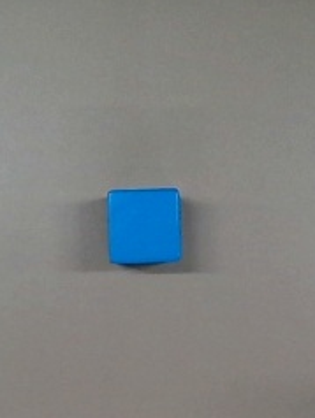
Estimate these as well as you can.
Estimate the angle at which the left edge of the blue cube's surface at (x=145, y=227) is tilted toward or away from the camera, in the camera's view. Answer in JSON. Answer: {"direction": "away", "degrees": 1}
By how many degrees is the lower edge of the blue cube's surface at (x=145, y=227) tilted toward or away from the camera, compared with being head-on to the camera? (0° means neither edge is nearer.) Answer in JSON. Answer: {"direction": "toward", "degrees": 4}
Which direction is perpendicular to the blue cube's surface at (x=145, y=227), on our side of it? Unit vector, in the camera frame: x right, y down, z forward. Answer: (-0.01, -0.10, -1.00)
